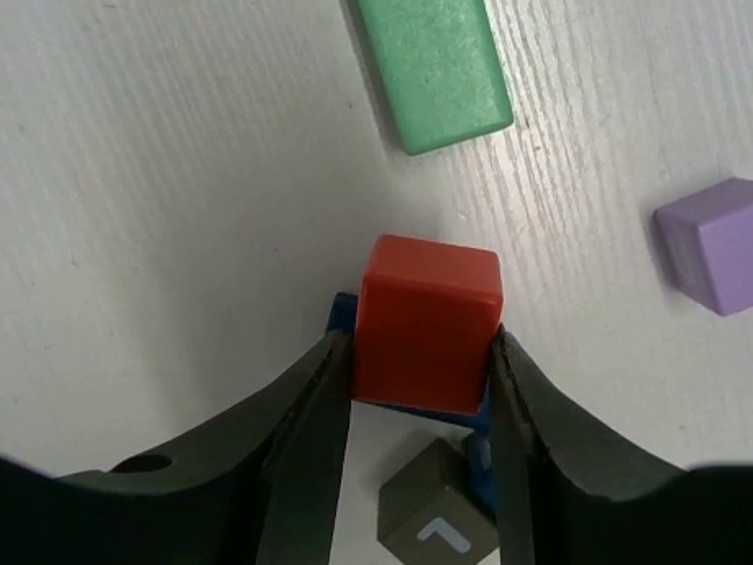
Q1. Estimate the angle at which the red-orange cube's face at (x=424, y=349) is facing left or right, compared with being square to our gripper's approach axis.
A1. 3° left

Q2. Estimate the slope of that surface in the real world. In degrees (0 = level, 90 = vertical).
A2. 9°

